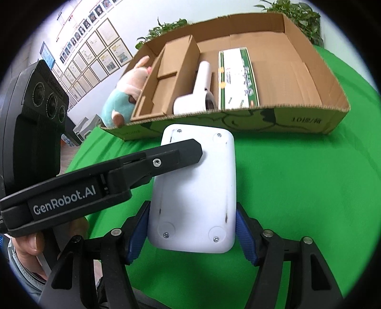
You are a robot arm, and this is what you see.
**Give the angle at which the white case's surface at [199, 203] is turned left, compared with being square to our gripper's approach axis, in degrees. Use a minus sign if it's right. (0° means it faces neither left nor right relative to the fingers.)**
3

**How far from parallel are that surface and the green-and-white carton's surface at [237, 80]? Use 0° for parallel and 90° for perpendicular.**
24°.

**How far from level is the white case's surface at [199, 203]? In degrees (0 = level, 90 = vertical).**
23°.

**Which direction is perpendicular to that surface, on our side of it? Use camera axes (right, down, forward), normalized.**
[-0.04, -0.46, -0.89]

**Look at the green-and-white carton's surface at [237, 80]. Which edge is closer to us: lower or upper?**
Lower.

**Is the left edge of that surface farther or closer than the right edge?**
Farther.

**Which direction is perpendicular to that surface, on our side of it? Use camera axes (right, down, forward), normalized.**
[-0.42, -0.30, -0.85]

